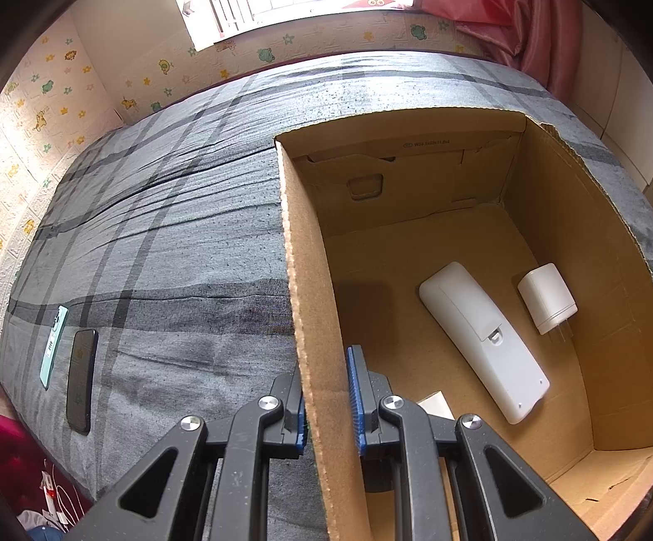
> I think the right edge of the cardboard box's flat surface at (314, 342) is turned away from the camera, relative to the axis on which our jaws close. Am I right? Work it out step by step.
Normal (right, down, forward): x=0.91, y=-0.33, z=-0.24
Line between the fingertips: x=1.00, y=0.01, z=0.01
Result: yes
